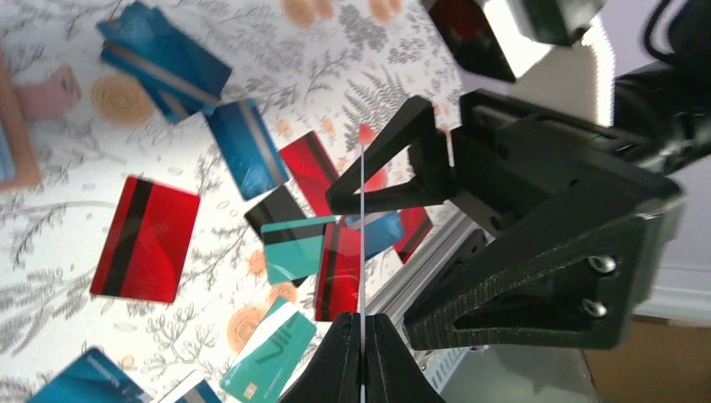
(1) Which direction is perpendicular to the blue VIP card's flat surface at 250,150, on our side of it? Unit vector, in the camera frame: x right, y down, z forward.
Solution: x=0.67, y=-0.15, z=-0.73
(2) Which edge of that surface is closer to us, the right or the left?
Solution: The left edge.
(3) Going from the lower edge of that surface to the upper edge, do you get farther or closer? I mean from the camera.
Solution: Farther.
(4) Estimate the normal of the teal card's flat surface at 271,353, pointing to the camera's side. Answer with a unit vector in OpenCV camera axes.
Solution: x=0.67, y=-0.15, z=-0.73
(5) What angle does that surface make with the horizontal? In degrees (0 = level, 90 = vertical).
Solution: 0°.
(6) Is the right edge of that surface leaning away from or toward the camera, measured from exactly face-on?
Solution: Away from the camera.
